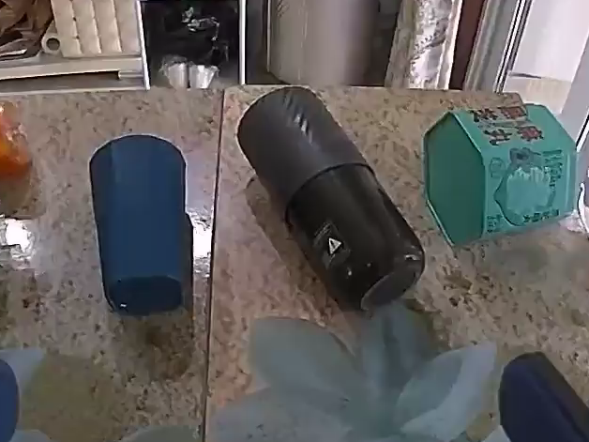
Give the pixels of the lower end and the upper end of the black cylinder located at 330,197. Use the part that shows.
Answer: 391,302 and 268,93
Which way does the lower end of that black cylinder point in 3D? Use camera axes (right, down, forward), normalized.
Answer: [0.41, 0.77, -0.48]
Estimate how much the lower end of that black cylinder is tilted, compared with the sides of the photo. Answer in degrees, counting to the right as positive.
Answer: 30
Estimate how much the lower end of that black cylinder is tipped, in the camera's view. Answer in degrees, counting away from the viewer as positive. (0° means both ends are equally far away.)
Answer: -30
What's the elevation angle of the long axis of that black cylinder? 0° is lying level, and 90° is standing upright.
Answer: 8°
